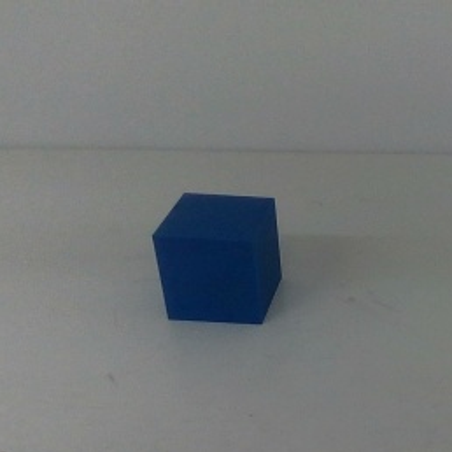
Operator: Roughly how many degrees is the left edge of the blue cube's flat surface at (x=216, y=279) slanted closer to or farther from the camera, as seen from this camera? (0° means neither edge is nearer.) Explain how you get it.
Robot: Normal (right, down, forward): (-0.22, 0.55, -0.81)
Result: 17 degrees farther from the camera.
